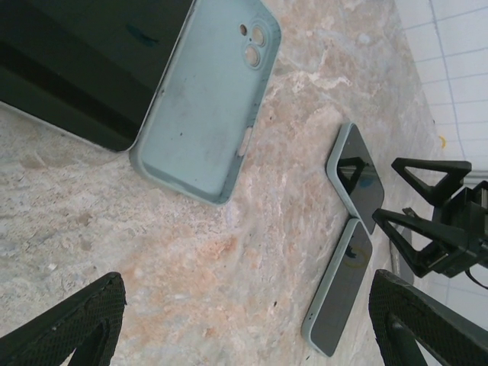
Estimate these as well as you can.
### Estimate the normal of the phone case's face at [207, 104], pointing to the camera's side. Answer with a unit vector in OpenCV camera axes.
[0.71, 0.04, -0.71]

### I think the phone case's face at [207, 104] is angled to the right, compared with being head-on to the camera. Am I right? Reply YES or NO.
YES

